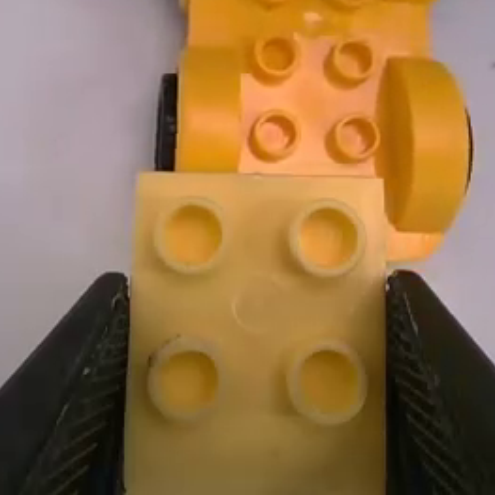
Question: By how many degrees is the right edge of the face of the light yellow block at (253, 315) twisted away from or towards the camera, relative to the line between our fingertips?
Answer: away from the camera by 1°

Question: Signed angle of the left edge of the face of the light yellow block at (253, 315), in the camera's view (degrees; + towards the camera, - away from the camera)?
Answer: 2

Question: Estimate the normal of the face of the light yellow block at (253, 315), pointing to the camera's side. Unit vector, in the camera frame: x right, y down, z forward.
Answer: [0.02, -0.04, -1.00]

